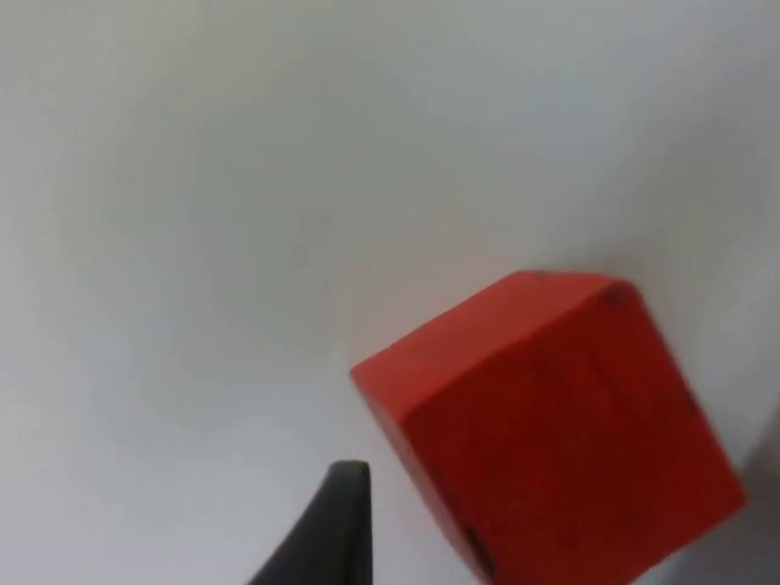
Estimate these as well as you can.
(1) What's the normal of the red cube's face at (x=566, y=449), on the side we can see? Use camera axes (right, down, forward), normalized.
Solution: x=0.22, y=0.02, z=-0.98
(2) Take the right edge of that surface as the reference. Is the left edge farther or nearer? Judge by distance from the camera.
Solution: nearer
